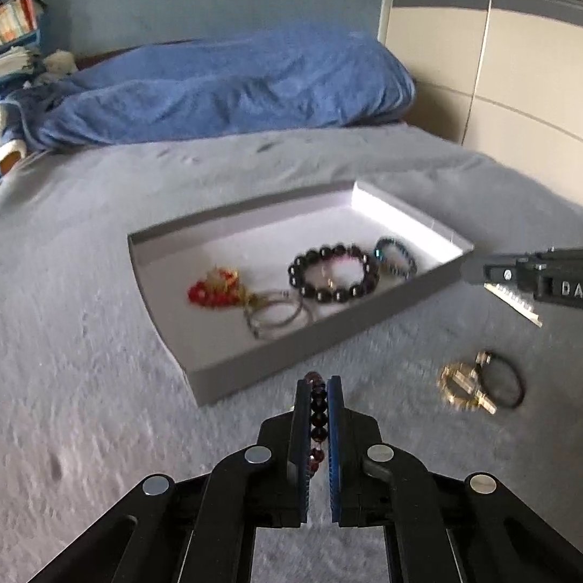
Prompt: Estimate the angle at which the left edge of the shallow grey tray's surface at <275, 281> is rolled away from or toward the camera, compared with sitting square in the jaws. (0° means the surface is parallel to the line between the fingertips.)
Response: Toward the camera by 4 degrees

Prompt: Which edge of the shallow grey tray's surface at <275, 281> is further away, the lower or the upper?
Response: The upper edge

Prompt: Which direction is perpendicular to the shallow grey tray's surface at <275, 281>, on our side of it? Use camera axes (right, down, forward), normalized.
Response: x=0.02, y=-0.78, z=-0.63

